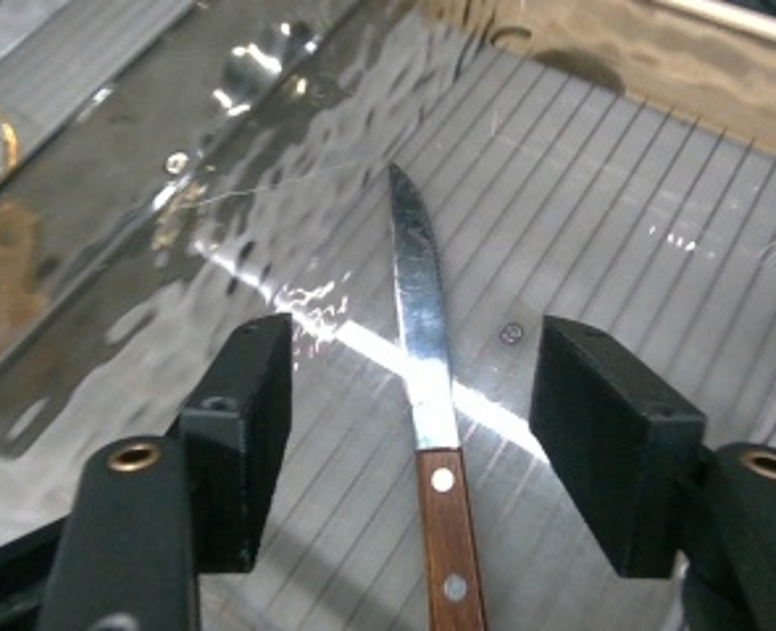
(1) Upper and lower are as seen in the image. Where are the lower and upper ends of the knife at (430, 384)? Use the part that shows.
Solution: (458, 630) and (404, 162)
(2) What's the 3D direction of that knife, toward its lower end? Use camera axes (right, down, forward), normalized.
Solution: x=0.07, y=0.87, z=-0.48
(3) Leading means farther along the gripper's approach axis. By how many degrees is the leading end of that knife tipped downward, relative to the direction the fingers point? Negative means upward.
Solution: -43
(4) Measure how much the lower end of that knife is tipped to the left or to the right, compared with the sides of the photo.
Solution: right by 7°
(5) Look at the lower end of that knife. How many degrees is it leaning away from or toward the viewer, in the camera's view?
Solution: toward by 25°
